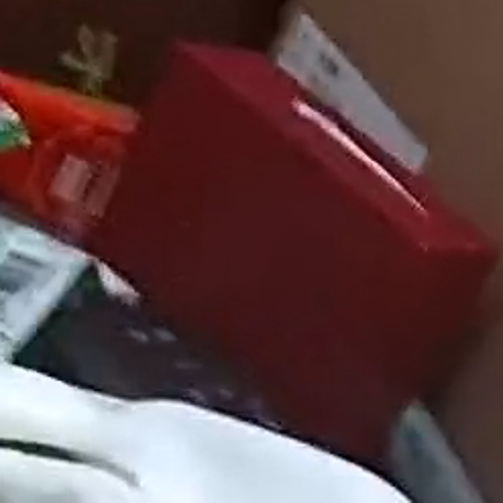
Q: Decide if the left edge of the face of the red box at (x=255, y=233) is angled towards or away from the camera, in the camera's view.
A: Away.
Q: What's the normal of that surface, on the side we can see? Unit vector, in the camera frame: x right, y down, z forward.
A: x=-0.61, y=-0.03, z=-0.79
